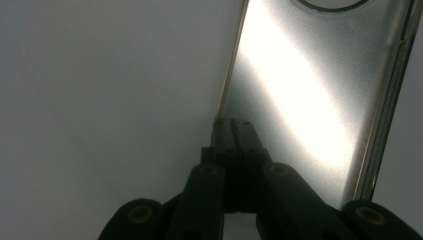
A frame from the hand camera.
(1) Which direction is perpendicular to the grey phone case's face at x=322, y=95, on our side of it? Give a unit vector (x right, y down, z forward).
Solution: x=-0.04, y=0.07, z=-1.00
